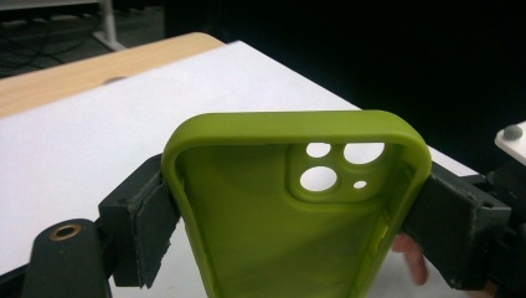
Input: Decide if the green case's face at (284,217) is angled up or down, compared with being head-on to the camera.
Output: Down.
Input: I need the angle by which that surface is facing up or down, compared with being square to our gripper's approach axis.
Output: 13° down.
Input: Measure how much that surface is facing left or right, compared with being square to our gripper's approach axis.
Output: 2° right.
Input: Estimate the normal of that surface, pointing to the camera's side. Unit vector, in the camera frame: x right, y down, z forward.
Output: x=0.04, y=0.51, z=-0.86
